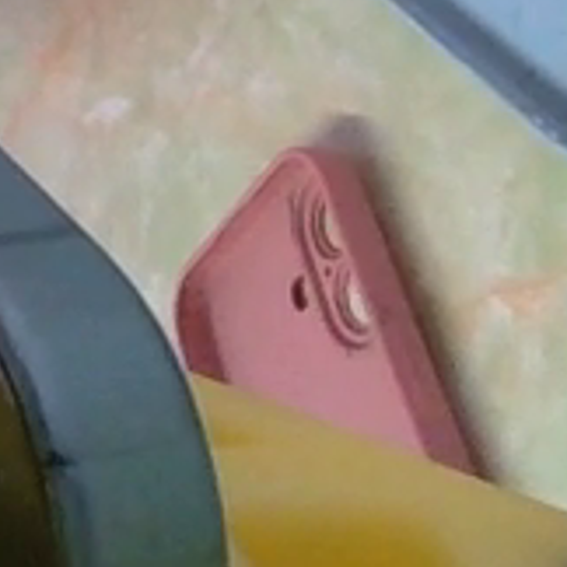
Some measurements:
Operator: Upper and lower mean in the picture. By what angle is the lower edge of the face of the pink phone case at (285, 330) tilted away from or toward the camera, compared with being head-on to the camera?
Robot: toward by 6°
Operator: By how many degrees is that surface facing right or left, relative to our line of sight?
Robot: left by 55°
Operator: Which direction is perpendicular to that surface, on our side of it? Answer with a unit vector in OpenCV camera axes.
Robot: x=-0.82, y=-0.07, z=-0.57
